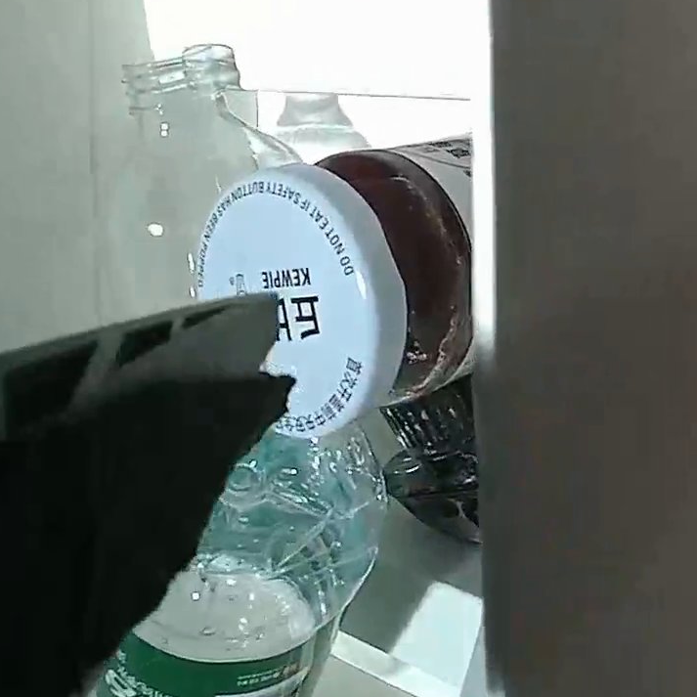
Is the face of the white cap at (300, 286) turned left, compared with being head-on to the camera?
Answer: Yes
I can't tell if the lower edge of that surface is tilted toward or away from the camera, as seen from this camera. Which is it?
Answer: Away from the camera
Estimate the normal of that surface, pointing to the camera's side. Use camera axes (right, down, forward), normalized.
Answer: x=-0.70, y=0.25, z=-0.66
